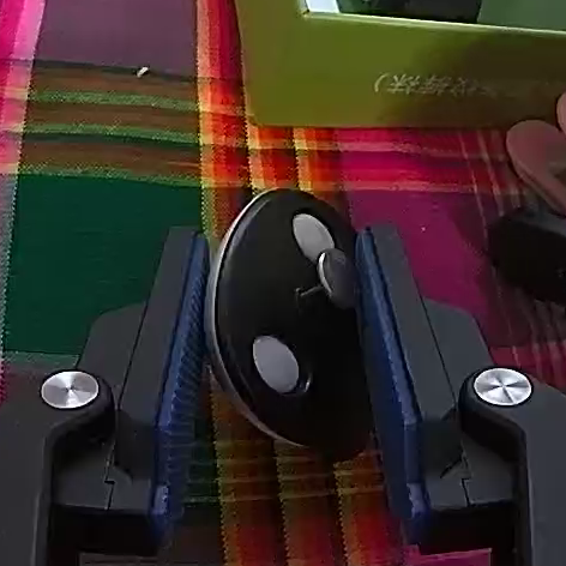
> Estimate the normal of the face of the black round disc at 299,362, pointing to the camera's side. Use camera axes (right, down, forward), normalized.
x=0.51, y=-0.10, z=-0.86
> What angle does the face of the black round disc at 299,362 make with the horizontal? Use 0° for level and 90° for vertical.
22°
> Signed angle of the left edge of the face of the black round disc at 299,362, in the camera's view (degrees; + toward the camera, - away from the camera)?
32
